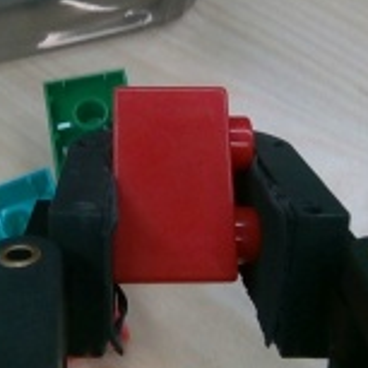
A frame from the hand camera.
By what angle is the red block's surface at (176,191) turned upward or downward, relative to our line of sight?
upward by 11°

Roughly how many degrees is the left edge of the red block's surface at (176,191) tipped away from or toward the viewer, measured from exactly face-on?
toward the viewer by 3°

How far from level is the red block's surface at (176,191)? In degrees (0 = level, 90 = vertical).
9°

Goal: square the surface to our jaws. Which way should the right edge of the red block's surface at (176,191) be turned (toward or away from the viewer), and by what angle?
turn it away from the viewer by 3°

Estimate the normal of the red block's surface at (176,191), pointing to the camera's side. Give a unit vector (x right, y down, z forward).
x=0.06, y=-0.21, z=-0.98

